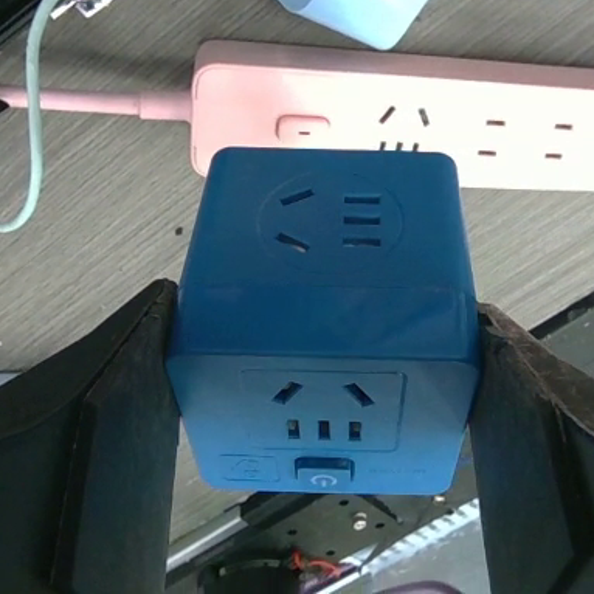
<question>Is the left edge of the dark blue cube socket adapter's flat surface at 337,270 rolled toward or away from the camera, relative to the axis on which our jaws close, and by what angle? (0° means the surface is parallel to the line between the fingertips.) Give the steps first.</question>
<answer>Normal (right, down, forward): x=-0.05, y=-0.60, z=-0.80
Line between the fingertips: x=1.00, y=0.00, z=-0.07
Result: 0°</answer>
